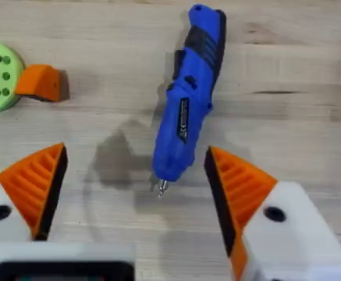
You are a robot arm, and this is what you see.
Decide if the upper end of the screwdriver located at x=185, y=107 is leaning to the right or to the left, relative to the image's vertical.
Right
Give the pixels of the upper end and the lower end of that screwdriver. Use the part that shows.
x=213, y=6 and x=160, y=198
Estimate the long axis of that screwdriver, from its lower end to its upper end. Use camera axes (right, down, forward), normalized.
(0.26, -0.96, 0.03)
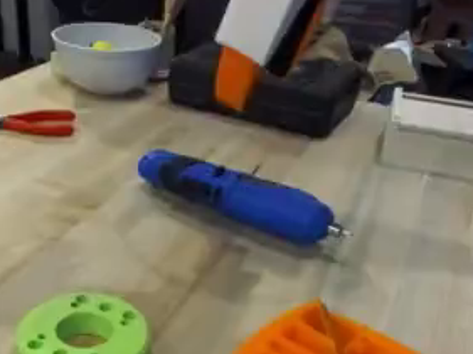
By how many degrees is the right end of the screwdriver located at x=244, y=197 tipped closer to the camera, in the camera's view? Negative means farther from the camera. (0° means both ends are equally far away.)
27
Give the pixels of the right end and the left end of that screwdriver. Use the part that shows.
x=349, y=236 and x=140, y=159
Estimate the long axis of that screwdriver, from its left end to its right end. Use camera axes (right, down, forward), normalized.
(0.84, 0.30, -0.46)
